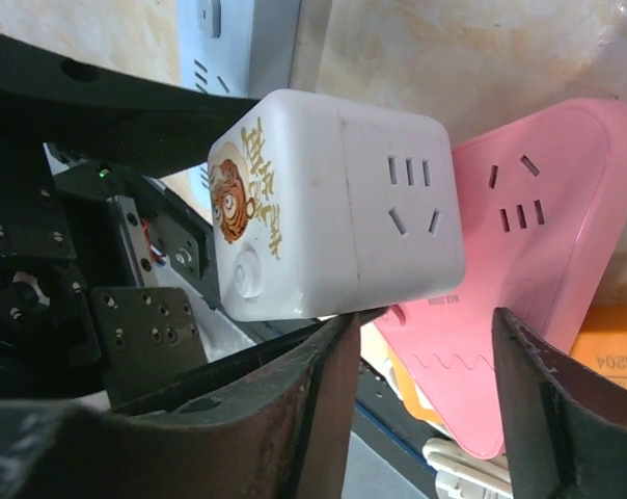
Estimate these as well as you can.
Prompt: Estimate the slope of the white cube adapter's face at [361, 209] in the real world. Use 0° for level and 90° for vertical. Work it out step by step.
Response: Normal (right, down, forward): x=0.40, y=-0.10, z=-0.91
Up: x=-0.68, y=0.54, z=-0.50
Result: 83 degrees

